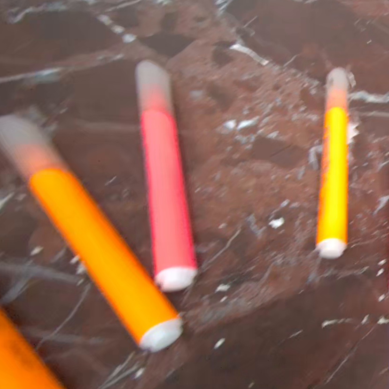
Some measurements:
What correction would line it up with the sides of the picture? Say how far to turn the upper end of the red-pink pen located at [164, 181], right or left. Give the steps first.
Ends: upper [152, 61]; lower [176, 290]
Result: turn it right by 6 degrees

